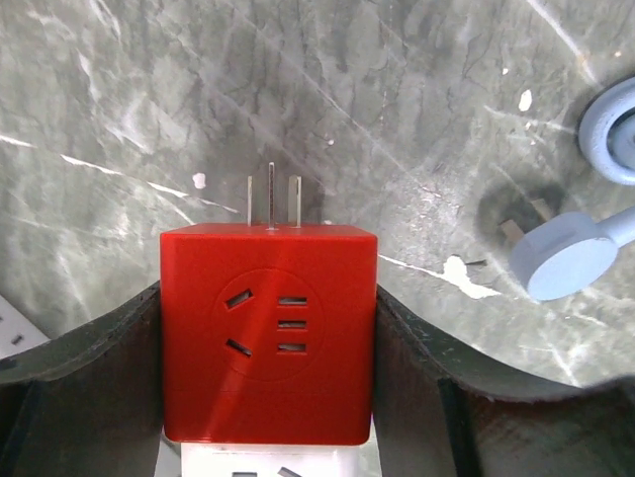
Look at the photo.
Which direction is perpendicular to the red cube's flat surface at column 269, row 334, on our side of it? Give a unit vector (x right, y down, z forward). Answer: x=0.07, y=-0.15, z=-0.99
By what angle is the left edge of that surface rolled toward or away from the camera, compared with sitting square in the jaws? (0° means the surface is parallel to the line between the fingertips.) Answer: toward the camera by 1°
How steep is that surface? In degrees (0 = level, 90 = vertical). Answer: 29°
